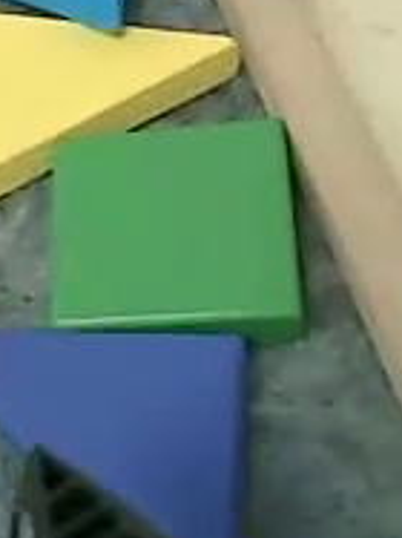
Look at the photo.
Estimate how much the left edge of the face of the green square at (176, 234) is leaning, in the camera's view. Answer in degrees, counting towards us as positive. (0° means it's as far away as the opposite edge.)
-6

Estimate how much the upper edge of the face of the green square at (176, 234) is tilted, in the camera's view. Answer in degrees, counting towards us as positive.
-32

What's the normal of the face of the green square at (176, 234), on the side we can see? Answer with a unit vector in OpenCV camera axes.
(-0.07, -0.51, -0.86)

